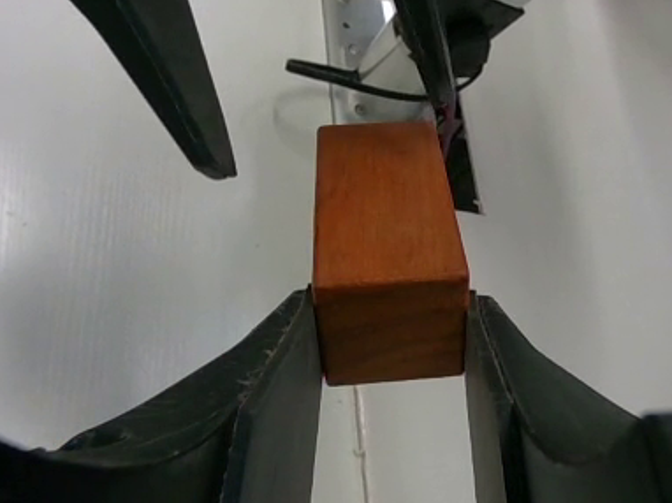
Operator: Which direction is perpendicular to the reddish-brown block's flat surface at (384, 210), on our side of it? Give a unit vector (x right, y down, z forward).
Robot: x=-0.12, y=-0.74, z=-0.66
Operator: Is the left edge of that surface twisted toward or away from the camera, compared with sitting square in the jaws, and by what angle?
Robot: Away from the camera by 2 degrees
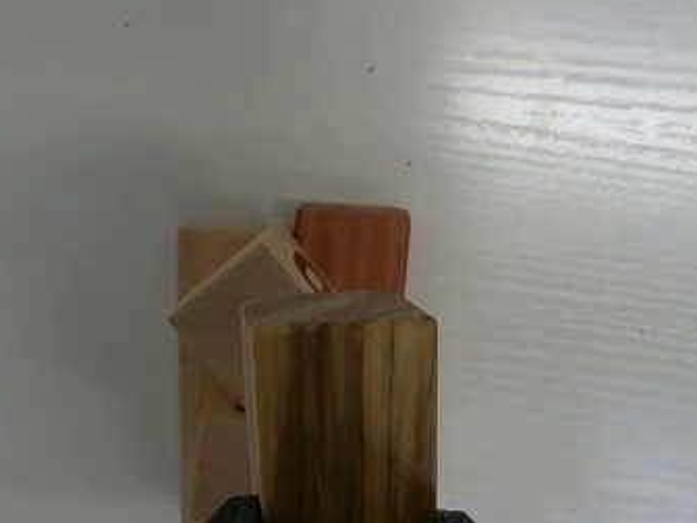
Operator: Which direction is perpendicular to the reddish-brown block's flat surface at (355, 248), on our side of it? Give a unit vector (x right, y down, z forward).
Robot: x=-0.03, y=0.16, z=-0.99
